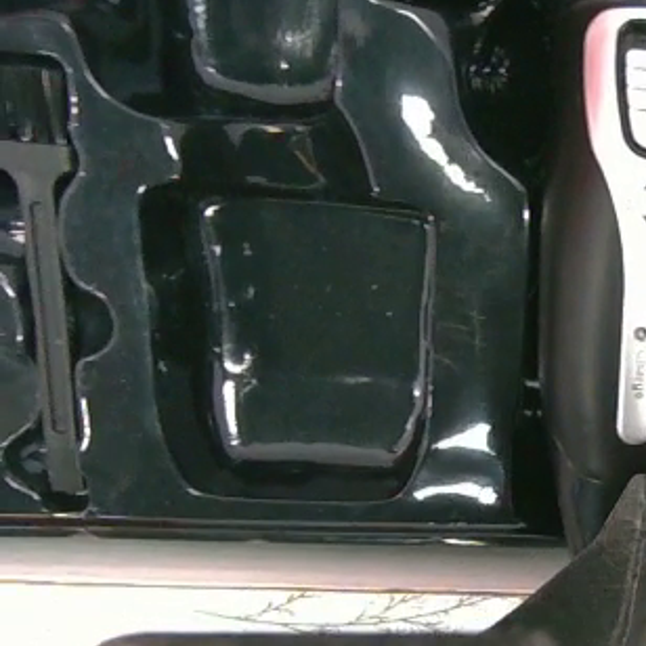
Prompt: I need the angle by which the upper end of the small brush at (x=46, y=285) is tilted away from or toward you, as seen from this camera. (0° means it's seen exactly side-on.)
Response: Toward by 11°.

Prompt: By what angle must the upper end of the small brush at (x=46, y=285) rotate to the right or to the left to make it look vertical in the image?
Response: Turn it right by 5°.

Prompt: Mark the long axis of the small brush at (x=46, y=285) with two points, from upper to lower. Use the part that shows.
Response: (x=27, y=61) and (x=64, y=495)

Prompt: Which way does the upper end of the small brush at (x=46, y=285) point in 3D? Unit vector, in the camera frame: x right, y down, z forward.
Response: (0.02, -0.98, -0.22)

